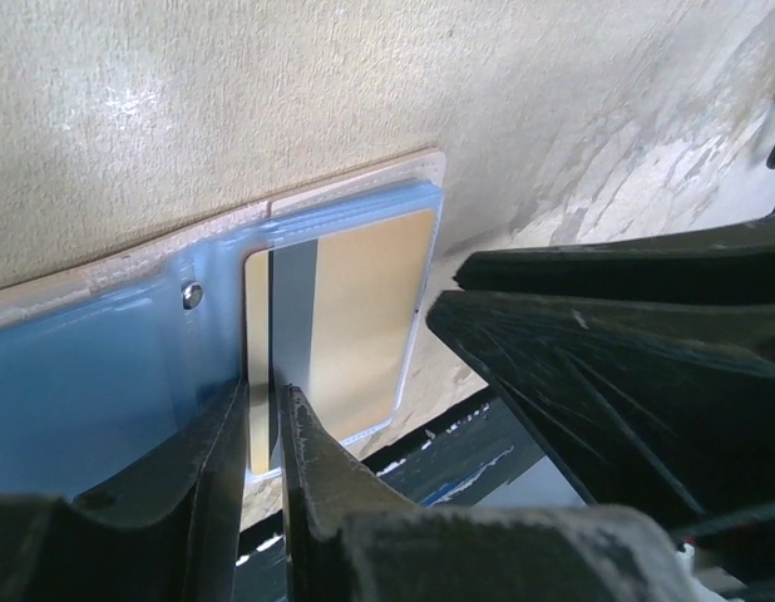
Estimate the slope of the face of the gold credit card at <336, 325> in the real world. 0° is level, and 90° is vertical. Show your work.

Normal (right, down, forward): (0.65, 0.52, -0.55)
Up: (0.69, 0.51, -0.52)
Result: 3°

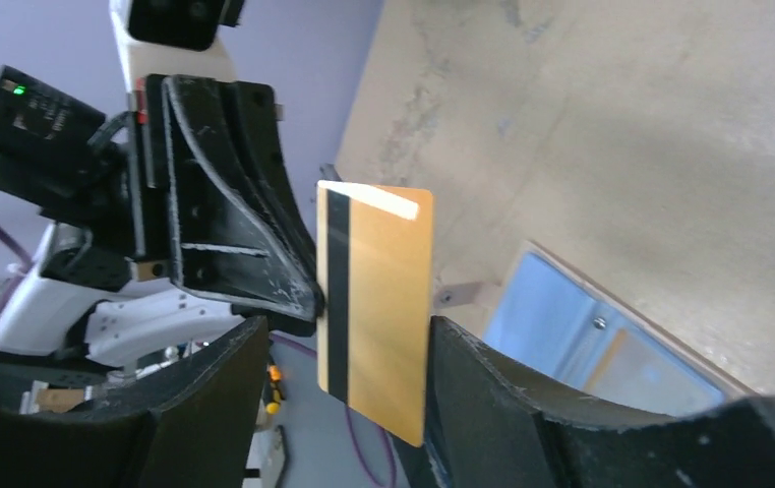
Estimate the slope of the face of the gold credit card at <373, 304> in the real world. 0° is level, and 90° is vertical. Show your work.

Normal (right, down, forward): (-0.63, 0.14, -0.76)
Up: (-0.88, -0.13, -0.47)
Result: 27°

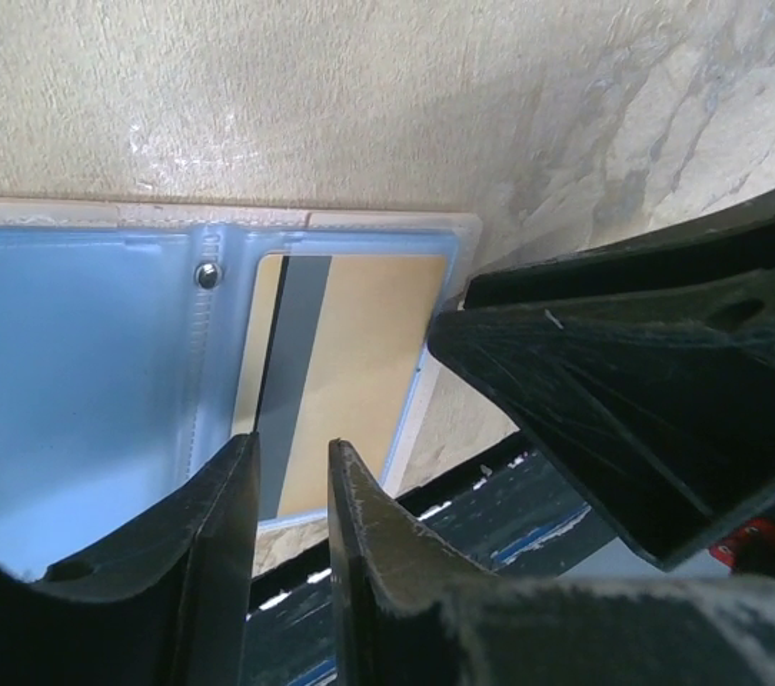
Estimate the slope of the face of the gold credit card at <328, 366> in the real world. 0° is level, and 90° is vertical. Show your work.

Normal (right, down, forward): (0.56, 0.47, -0.68)
Up: (0.55, 0.48, -0.68)
Result: 1°

